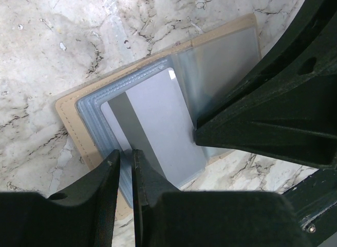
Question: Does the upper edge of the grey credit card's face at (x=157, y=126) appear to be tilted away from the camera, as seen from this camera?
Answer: No.

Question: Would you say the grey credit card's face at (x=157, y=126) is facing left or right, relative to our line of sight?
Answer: Right.

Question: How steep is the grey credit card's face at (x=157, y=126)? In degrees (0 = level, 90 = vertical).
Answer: 2°.

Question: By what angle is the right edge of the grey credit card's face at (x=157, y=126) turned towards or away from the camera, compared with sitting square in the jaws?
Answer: 18° away.

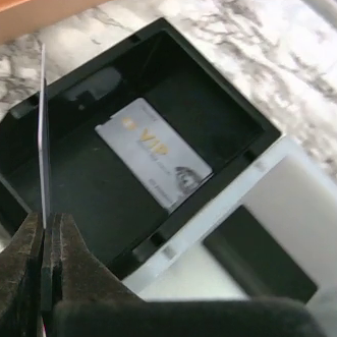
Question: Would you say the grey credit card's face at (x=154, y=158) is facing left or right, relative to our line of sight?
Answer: Right.

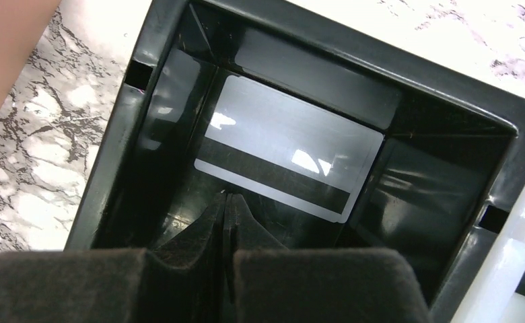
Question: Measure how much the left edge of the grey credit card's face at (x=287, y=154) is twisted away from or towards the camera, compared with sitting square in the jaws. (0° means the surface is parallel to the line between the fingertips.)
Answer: 1° away.

